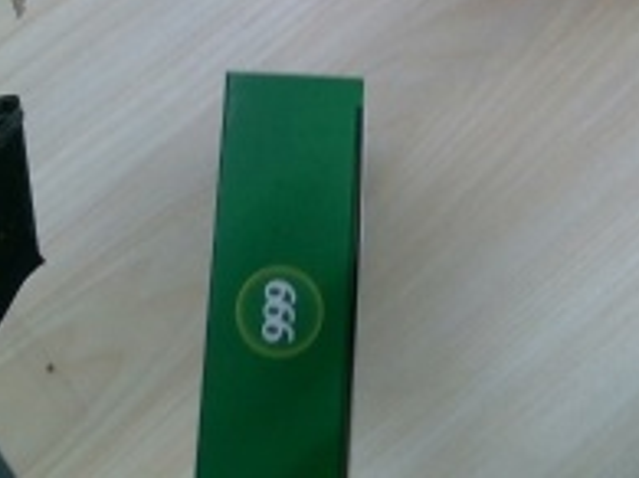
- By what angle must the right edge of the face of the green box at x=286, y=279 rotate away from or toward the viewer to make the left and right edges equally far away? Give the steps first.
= Normal (right, down, forward): [-0.09, 0.04, -1.00]
Result: Turn it away from the viewer by 8°
